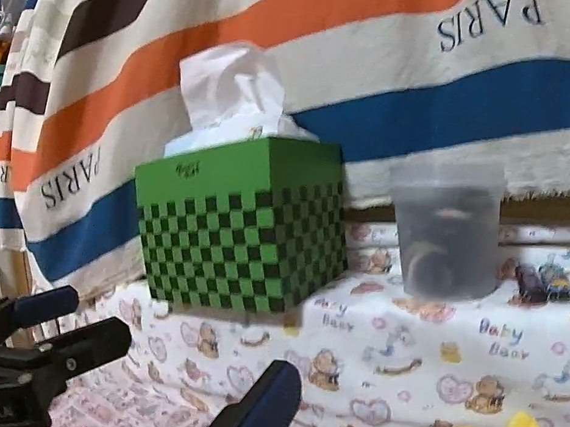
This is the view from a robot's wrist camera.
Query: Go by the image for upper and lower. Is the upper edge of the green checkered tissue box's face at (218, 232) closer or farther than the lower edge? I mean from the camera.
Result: closer
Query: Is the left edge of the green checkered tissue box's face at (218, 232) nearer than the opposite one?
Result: no
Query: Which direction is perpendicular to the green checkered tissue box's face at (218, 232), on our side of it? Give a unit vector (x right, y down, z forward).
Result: [-0.52, 0.13, -0.84]
